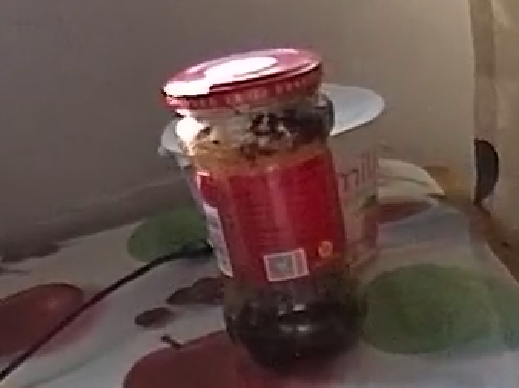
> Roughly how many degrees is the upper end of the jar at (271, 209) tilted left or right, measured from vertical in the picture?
Left by 12°
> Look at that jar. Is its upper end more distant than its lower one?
No
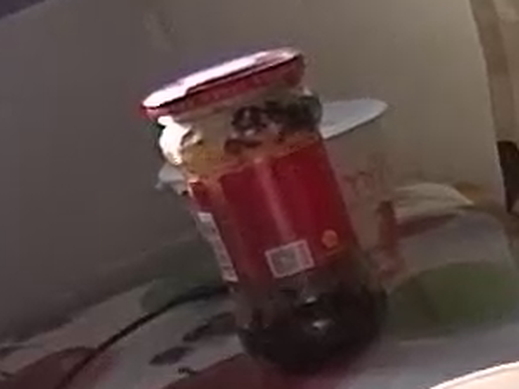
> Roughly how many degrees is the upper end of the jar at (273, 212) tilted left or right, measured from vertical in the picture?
Left by 21°
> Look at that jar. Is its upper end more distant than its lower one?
No
